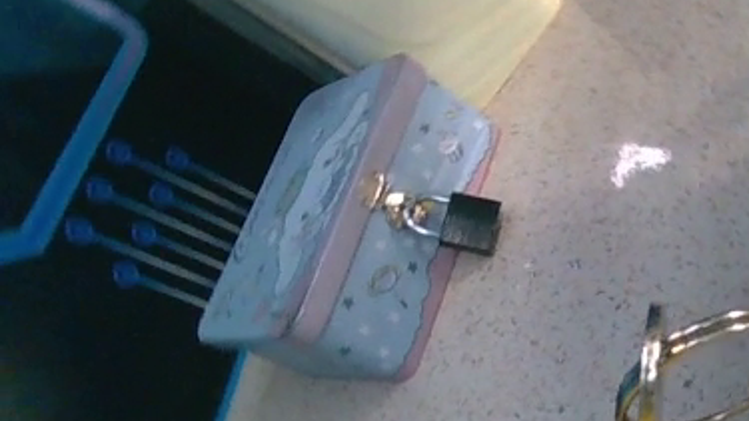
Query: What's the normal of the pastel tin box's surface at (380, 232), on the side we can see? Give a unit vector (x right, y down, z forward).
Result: [0.50, -0.13, -0.86]
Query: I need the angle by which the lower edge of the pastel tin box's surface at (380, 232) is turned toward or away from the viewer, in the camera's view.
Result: Toward by 7°.
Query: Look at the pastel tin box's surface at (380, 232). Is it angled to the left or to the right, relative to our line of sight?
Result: Right.
